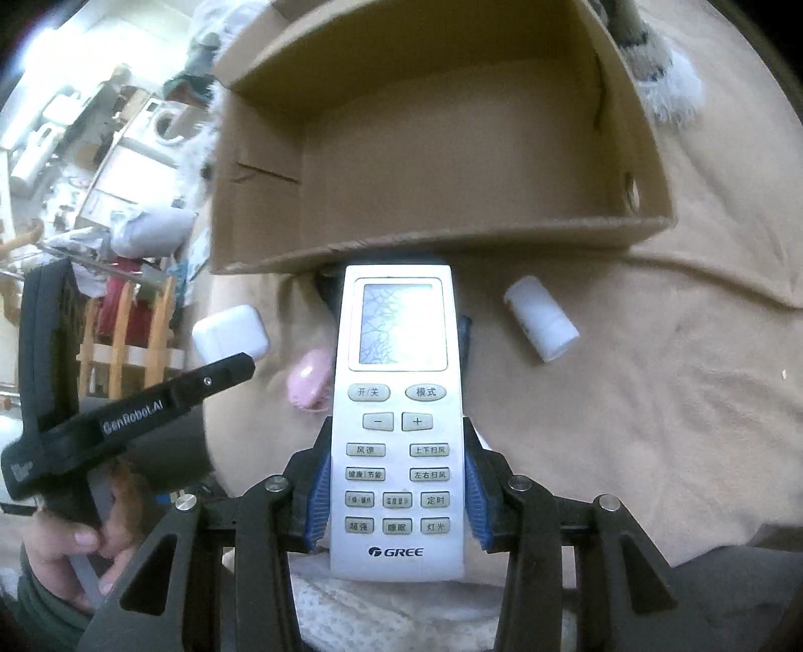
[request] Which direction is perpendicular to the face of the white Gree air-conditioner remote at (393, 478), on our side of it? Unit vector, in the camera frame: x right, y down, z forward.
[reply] (-0.01, -0.46, -0.89)
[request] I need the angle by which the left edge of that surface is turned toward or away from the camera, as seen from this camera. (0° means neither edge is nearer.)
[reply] Away by 2°.
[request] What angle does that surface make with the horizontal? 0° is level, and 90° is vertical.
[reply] 28°.
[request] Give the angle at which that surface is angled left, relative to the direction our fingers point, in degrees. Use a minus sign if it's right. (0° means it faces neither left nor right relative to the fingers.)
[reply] 2
